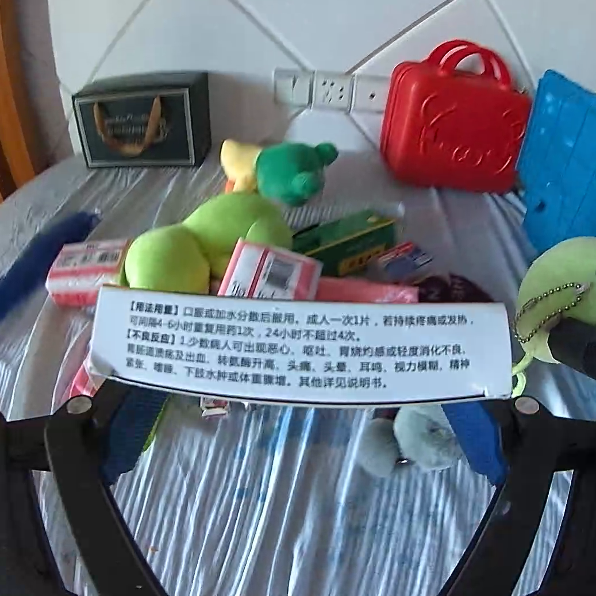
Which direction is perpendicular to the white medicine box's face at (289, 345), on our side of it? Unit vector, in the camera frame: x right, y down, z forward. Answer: x=-0.02, y=-0.21, z=-0.98
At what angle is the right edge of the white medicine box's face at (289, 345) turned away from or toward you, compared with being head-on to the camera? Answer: 3 degrees toward me
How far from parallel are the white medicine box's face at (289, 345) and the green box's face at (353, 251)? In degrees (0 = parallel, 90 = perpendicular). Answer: 47 degrees
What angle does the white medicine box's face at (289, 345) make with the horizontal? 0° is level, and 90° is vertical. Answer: 28 degrees
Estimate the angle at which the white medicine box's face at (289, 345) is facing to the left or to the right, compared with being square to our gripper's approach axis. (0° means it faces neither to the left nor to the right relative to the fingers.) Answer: 2 degrees to the left
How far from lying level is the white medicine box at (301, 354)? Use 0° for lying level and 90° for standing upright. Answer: 2 degrees
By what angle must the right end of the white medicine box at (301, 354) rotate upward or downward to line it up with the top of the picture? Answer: Turn it 4 degrees upward
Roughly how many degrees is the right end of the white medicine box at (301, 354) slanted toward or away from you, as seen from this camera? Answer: 1 degree toward me
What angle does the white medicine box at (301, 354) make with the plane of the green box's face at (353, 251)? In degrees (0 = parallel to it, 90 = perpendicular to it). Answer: 33 degrees
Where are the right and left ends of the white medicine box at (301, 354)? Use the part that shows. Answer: (511, 352) and (92, 326)
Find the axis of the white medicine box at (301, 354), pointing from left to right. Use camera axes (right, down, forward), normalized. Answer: x=1.00, y=0.06, z=-0.03
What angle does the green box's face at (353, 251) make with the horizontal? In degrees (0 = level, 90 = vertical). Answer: 67 degrees
